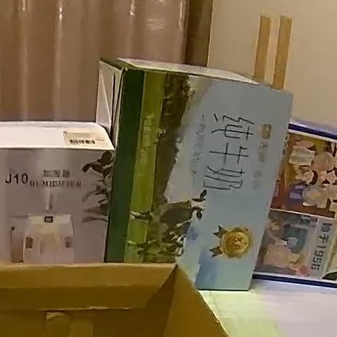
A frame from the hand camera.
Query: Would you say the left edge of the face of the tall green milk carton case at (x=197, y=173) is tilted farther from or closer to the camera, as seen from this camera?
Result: Closer to the camera
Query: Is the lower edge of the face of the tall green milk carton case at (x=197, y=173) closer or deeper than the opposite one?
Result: Deeper
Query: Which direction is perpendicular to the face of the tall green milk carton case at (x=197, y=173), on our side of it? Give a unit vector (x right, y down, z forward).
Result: x=0.31, y=0.32, z=-0.90
